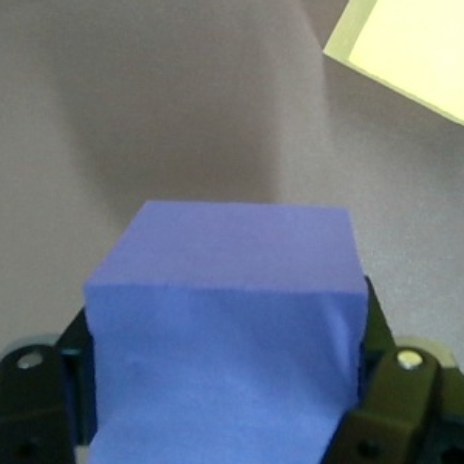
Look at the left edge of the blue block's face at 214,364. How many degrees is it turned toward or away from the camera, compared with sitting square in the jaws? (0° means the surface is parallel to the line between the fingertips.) 0 degrees
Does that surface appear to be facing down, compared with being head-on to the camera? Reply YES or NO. YES
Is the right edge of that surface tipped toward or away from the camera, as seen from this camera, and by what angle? 6 degrees toward
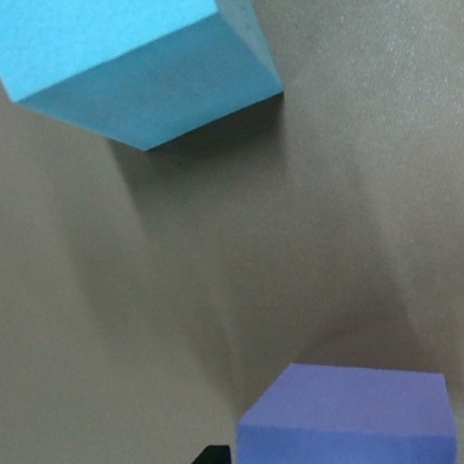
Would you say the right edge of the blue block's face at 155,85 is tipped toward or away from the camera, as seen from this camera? away
